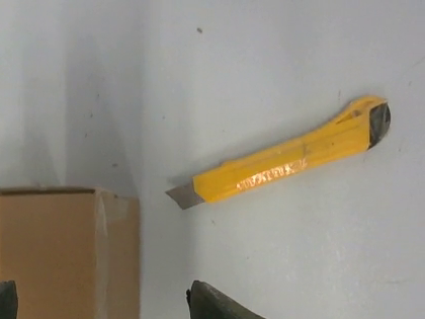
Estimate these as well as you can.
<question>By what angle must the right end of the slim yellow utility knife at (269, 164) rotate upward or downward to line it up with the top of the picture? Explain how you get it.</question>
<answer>Ends: right (393, 119); left (170, 201)
Result: Turn it downward by 20 deg</answer>
